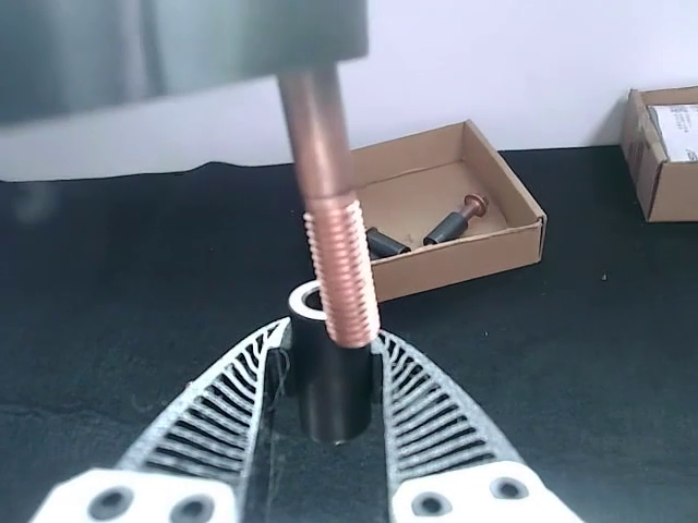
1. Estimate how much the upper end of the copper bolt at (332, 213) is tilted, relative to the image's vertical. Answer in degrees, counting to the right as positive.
-10
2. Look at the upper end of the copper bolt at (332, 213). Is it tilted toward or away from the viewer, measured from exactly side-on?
Toward the viewer
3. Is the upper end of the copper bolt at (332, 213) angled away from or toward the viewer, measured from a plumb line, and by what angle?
Away from the viewer by 17°
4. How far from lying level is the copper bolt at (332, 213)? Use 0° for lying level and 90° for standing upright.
72°
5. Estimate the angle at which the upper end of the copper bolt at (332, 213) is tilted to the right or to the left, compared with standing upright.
To the right by 6°
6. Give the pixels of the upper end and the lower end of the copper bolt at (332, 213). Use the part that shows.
(306, 69) and (356, 347)
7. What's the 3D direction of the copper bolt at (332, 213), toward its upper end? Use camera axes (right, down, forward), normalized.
x=-0.16, y=-0.90, z=-0.41
